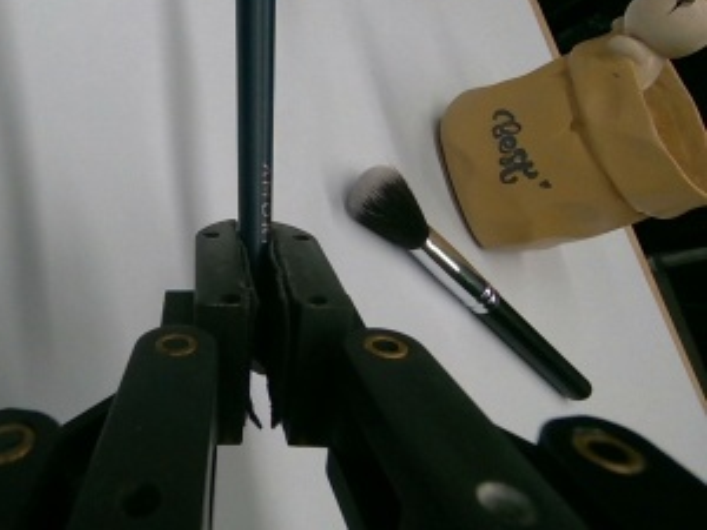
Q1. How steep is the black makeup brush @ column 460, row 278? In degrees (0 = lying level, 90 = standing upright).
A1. 2 degrees

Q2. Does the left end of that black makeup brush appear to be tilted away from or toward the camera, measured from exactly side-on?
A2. toward

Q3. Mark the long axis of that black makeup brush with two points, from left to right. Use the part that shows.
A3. column 357, row 179 and column 583, row 397

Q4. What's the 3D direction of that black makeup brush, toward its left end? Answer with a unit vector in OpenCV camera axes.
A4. (-0.63, -0.57, -0.53)

